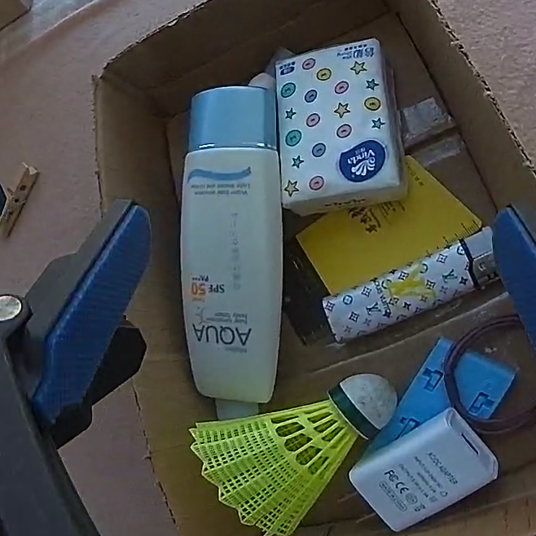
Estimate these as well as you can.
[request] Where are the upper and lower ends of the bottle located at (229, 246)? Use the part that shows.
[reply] (233, 72) and (234, 418)
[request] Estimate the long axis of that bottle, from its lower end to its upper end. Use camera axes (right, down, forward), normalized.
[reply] x=-0.01, y=-1.00, z=-0.03
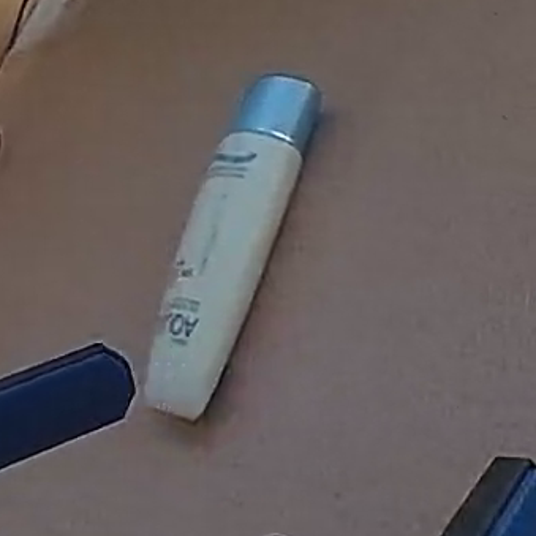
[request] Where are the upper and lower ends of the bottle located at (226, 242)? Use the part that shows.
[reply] (294, 74) and (171, 415)
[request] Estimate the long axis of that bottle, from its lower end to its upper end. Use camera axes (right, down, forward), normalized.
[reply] x=0.34, y=-0.91, z=0.24
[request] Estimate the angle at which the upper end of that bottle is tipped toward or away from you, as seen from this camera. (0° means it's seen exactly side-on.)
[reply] 15° away
